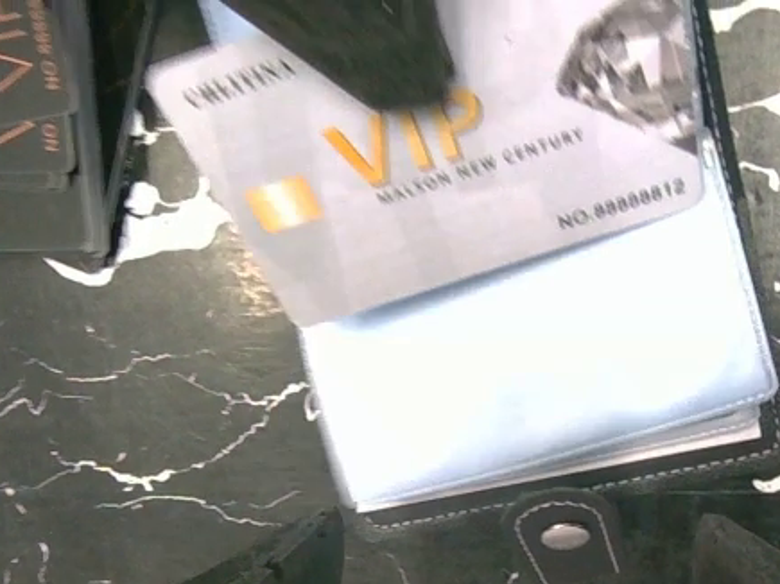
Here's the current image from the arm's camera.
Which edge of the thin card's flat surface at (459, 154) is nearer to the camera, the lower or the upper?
Upper
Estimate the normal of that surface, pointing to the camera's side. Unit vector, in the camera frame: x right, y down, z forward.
(-0.02, 0.51, -0.86)
